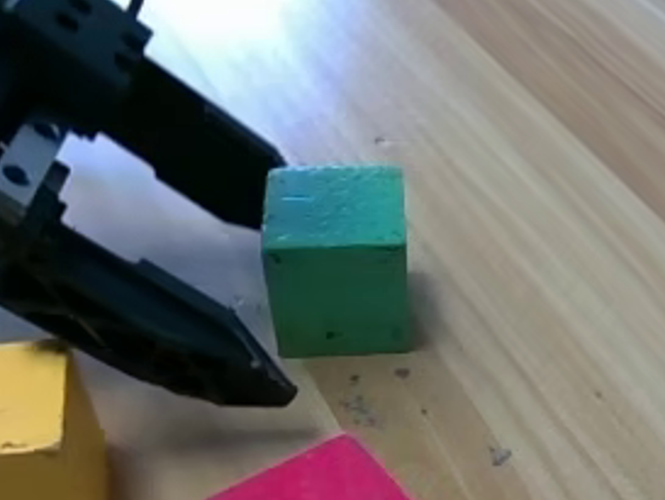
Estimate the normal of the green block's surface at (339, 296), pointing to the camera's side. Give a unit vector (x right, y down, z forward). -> (-0.01, 0.53, -0.85)
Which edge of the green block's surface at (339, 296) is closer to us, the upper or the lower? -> Upper
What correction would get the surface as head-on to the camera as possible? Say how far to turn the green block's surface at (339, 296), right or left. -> 0 deg
